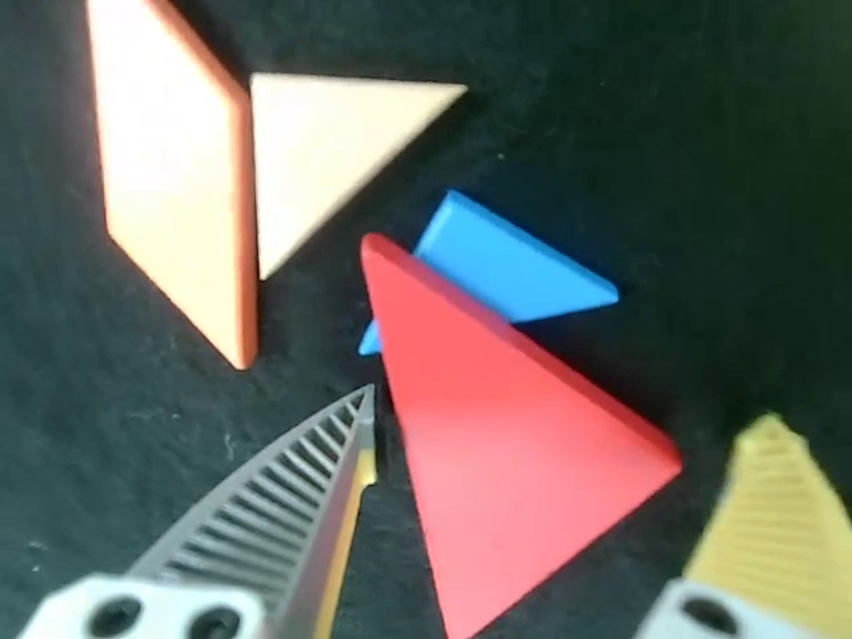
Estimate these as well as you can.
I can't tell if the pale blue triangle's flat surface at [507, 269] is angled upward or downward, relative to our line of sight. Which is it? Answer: down
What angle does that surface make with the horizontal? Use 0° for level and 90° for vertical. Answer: 7 degrees
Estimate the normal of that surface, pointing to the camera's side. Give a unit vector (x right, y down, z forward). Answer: [-0.14, 0.44, -0.89]
